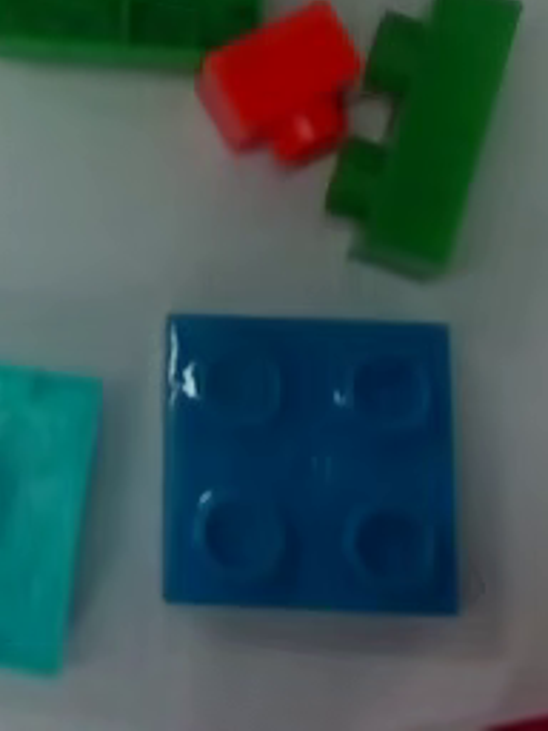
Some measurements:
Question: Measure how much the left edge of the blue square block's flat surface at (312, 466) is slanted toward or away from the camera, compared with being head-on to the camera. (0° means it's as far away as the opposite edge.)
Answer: toward by 7 degrees

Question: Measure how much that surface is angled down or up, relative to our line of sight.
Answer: up by 1 degree

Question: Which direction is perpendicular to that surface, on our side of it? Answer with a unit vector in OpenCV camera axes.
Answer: [0.11, -0.08, -0.99]

